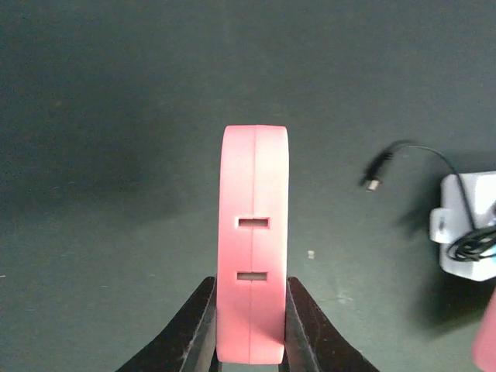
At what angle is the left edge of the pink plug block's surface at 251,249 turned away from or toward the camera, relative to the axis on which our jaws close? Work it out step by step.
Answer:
Normal (right, down, forward): [0.03, -0.05, -1.00]
Line between the fingertips: [1.00, 0.00, -0.02]
Result: Toward by 3°.
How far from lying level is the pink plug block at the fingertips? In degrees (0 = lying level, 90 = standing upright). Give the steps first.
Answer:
Ends: upper 256,125; lower 248,363
Axis, lower to upper (right, down, forward): [0.03, -1.00, 0.06]
Up: [0.42, 0.02, -0.91]
Result: 3°.
